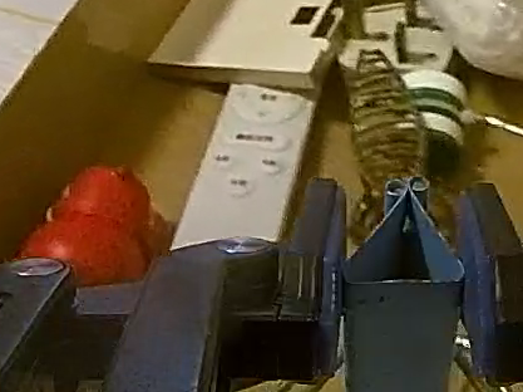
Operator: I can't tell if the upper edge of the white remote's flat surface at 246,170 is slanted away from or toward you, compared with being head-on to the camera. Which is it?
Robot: Away from me.
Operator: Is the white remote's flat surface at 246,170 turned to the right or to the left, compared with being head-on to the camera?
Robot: To the left.
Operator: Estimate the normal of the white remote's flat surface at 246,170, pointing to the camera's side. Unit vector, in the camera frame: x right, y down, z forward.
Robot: [-0.20, -0.65, -0.74]
